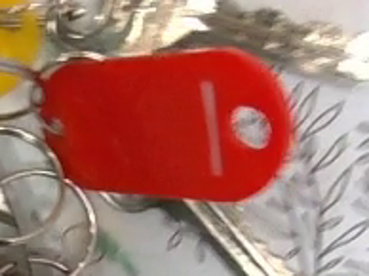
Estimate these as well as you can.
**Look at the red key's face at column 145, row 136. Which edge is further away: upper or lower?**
The lower edge

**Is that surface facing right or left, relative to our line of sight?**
Left

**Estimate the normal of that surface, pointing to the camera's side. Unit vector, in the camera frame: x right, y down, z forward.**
[-0.51, 0.32, -0.80]

